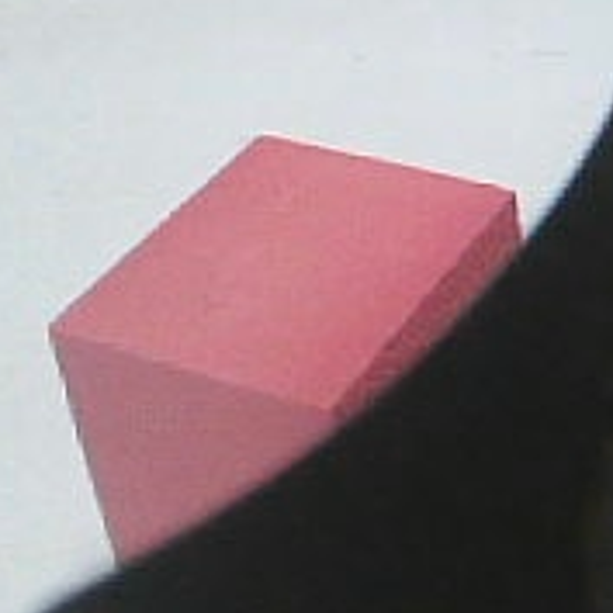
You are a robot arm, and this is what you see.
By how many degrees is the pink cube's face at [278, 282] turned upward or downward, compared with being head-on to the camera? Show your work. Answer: Normal (right, down, forward): (-0.21, -0.75, -0.63)
Result: 51 degrees upward
